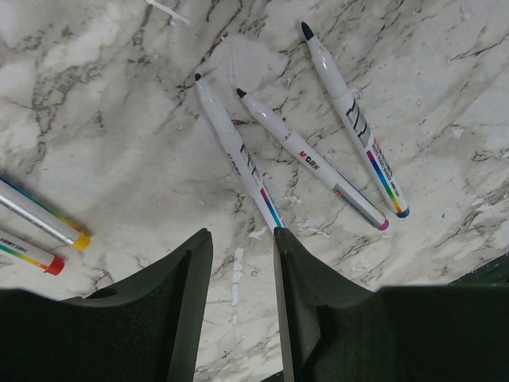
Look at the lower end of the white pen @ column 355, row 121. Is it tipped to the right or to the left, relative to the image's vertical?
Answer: to the right
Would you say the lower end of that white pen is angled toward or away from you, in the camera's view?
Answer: away from me
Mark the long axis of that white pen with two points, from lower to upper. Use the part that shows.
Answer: column 406, row 216 and column 302, row 23
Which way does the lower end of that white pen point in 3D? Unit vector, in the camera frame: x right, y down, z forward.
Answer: x=0.58, y=0.62, z=0.53
